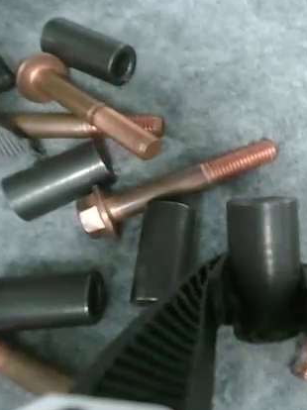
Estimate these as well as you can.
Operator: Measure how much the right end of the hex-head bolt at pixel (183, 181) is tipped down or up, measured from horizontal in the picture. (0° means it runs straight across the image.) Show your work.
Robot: Ends: right (275, 145); left (80, 221)
Result: up by 21 degrees
